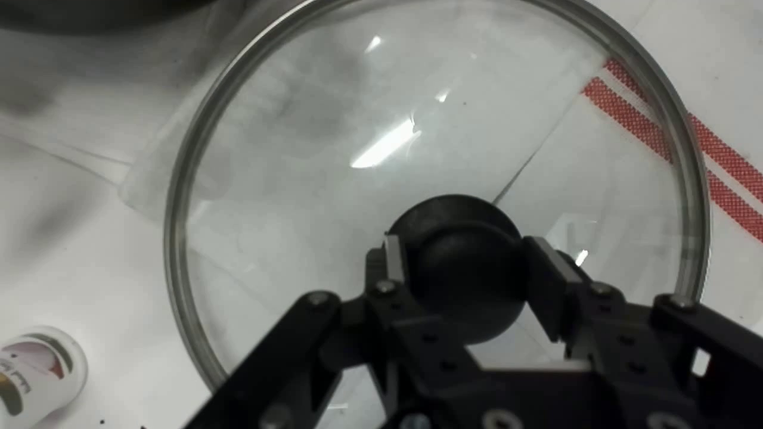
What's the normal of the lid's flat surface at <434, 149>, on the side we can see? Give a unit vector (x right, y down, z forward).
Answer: [0.00, 0.14, -0.99]
